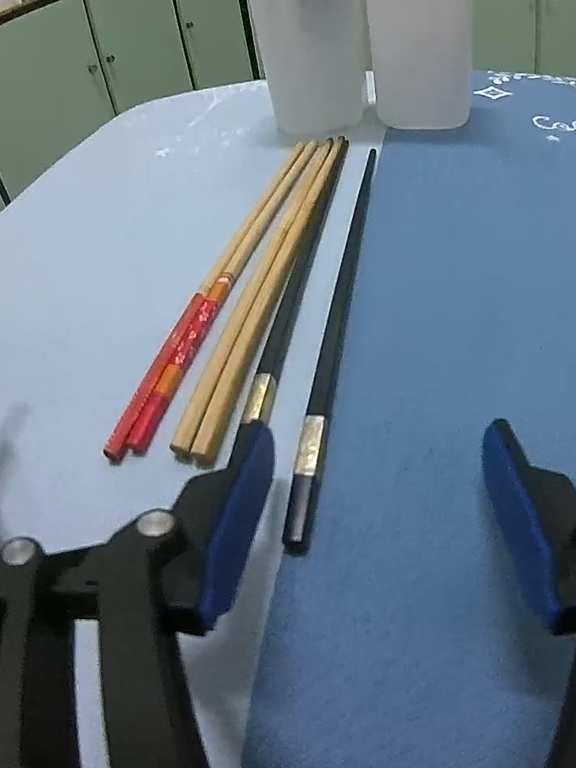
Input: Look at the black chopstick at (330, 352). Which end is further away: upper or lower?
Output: upper
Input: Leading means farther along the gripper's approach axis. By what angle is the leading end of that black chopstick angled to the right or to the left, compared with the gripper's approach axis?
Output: right by 5 degrees
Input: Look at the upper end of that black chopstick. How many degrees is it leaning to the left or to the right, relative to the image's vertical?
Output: right by 11 degrees
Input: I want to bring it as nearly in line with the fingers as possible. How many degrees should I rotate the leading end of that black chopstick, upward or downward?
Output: turn it down by 26 degrees
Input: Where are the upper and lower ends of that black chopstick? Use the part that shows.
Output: (373, 150) and (293, 554)
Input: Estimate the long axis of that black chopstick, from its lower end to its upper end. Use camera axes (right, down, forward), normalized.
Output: x=0.20, y=-0.76, z=0.62
